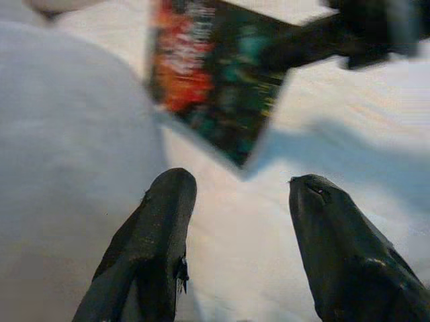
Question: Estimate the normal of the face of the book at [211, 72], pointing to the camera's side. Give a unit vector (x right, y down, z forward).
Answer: (-0.70, 0.24, -0.67)

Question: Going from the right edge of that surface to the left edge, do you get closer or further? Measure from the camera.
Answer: Further

